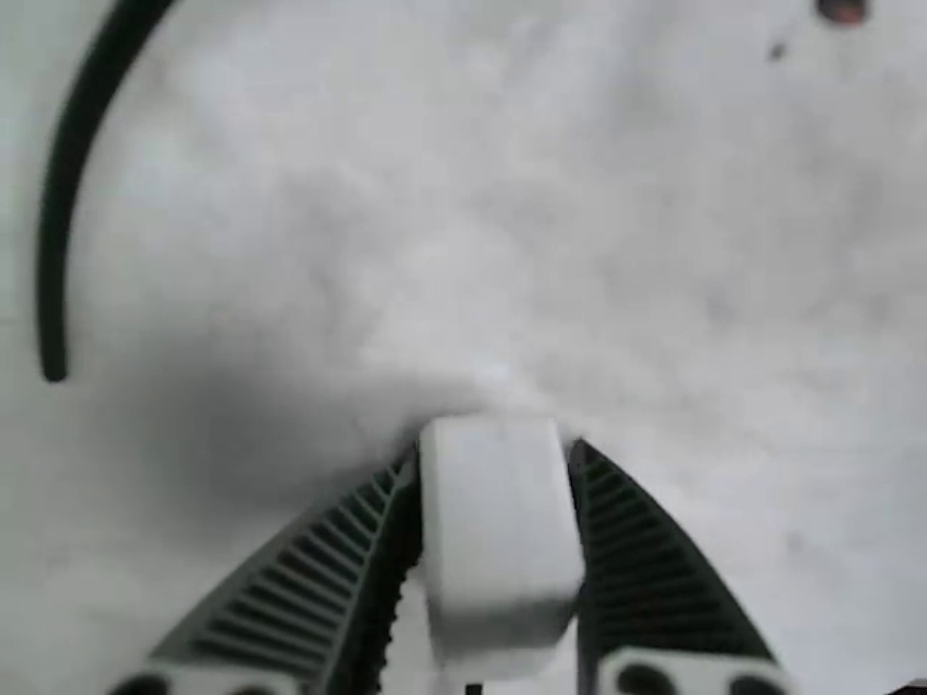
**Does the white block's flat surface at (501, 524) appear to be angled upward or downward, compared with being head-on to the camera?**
up

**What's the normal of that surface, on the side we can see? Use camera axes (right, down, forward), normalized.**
(-0.03, -0.52, -0.85)

